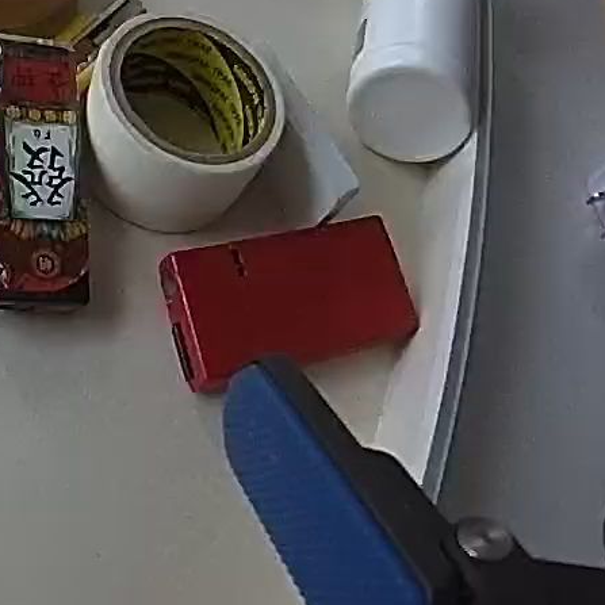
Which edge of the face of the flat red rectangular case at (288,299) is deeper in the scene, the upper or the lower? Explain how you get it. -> Normal (right, down, forward): [0.50, -0.32, -0.81]
Result: The upper edge
